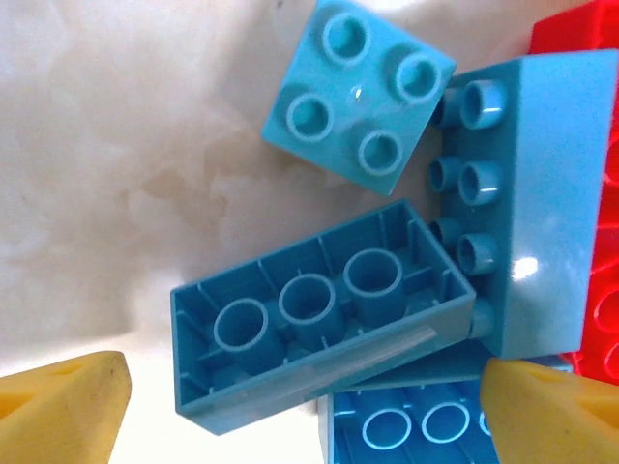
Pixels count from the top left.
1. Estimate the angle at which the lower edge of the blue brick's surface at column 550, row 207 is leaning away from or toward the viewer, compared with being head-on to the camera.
15° away from the viewer.
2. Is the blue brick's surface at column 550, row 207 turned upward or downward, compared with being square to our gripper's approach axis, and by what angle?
11° upward.
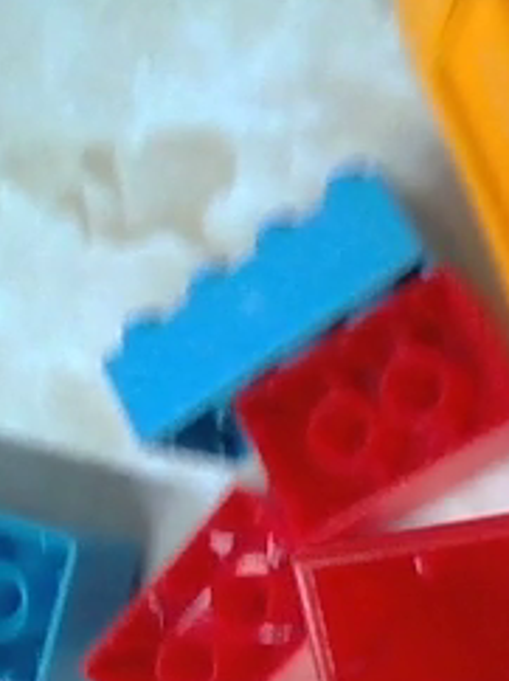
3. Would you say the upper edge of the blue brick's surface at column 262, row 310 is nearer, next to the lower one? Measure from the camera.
No.
